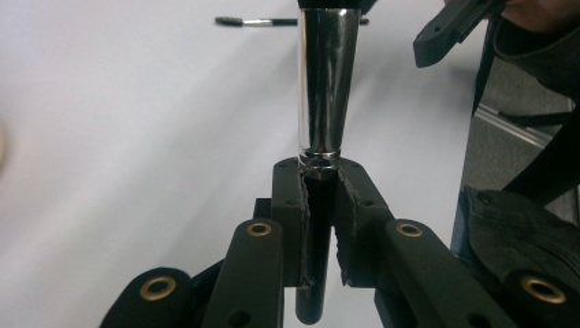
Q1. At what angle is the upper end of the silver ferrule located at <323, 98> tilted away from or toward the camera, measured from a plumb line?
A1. 24 degrees away

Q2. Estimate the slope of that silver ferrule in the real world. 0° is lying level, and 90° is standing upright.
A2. 61 degrees

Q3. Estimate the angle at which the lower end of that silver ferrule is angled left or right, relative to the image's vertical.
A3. 5 degrees left

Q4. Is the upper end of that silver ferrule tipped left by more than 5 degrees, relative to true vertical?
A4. Yes

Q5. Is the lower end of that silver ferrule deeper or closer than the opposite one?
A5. Deeper

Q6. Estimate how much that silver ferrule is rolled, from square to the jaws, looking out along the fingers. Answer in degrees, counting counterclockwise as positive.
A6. -2

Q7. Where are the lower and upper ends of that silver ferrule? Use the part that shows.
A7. <315, 178> and <331, 9>

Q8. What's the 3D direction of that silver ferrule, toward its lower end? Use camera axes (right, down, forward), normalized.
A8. (-0.03, 0.85, 0.53)

